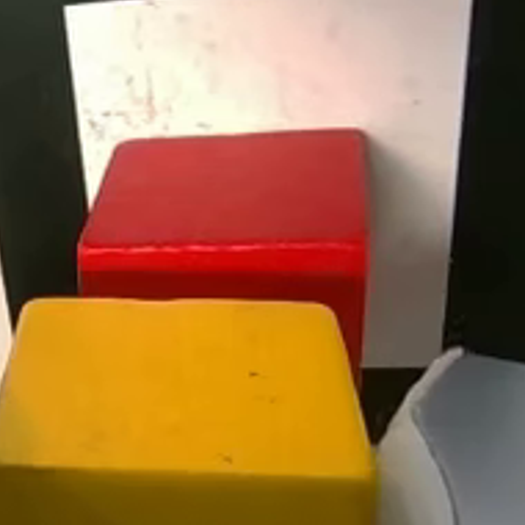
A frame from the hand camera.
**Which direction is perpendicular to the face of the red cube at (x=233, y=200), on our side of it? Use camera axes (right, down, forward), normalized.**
(-0.01, -0.88, -0.48)

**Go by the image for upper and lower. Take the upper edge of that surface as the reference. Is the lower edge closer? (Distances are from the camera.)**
Yes.

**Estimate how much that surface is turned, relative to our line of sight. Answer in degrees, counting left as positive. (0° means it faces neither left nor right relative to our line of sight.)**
4

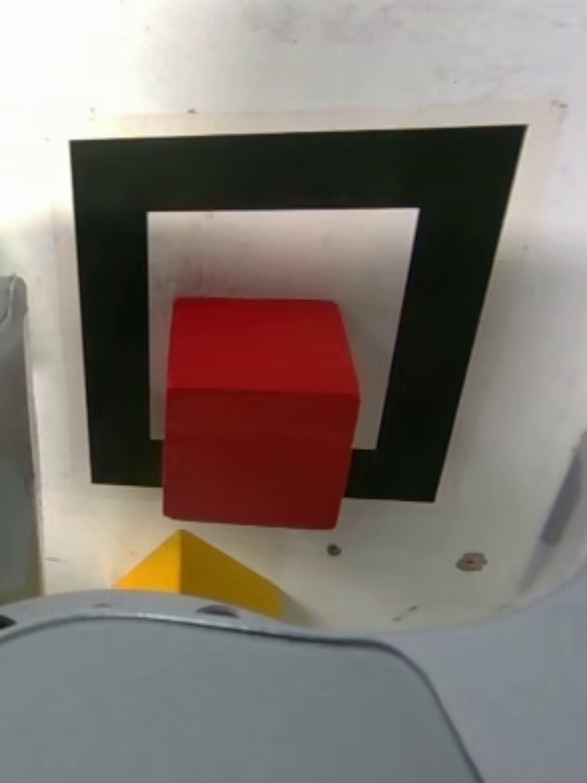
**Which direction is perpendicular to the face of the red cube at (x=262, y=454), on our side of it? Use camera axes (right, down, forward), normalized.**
(0.09, 0.55, -0.83)

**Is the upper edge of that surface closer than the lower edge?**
Yes.

